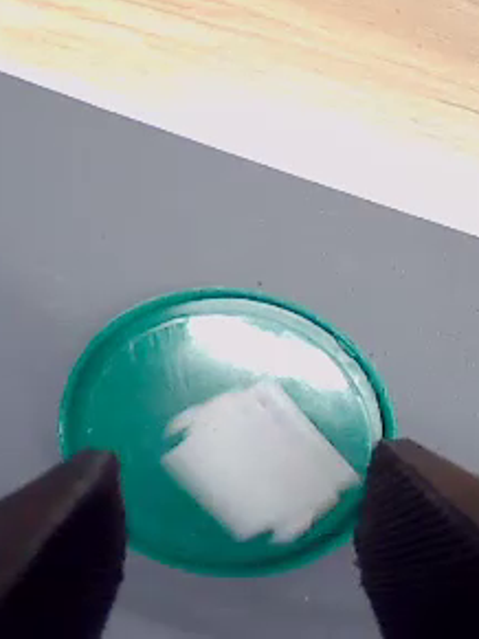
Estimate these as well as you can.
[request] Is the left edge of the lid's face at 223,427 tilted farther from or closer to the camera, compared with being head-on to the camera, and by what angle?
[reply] Farther by 9 deg
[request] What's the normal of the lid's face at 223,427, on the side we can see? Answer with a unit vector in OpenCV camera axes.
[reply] (-0.12, -0.03, -0.99)
